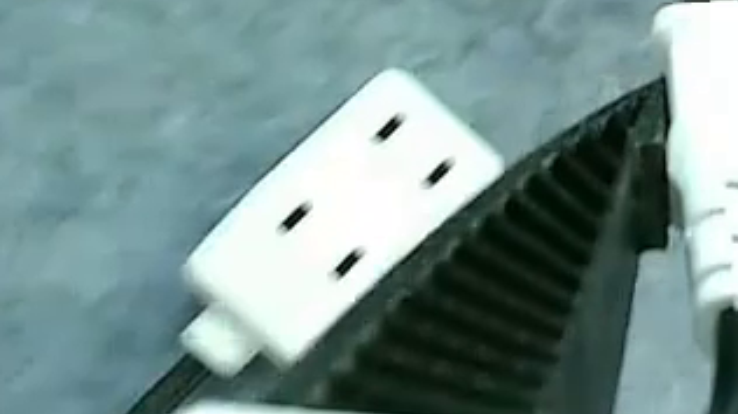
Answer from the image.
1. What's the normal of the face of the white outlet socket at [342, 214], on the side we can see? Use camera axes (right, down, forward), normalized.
[0.07, -0.04, -1.00]
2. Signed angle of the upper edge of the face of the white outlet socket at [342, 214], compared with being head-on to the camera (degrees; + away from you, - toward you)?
2
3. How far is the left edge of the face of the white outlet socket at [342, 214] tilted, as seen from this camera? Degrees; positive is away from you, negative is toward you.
-3
